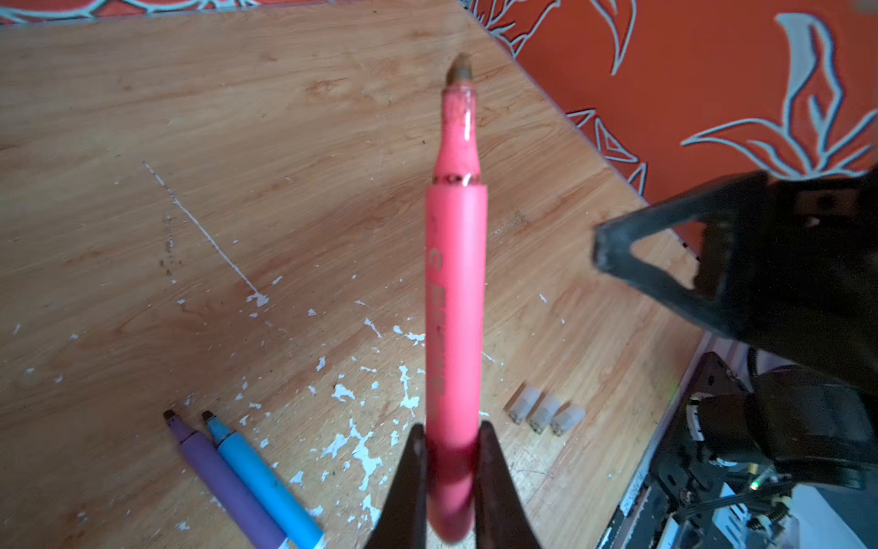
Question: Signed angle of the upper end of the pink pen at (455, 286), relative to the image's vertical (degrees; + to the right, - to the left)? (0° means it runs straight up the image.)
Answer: 1

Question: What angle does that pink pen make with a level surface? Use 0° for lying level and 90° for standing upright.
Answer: 35°

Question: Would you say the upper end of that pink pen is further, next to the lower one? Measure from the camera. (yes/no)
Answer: No

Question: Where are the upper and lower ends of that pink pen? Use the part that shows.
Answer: (460, 54) and (450, 541)

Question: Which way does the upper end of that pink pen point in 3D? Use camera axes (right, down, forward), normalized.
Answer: (0.01, -0.98, -0.21)

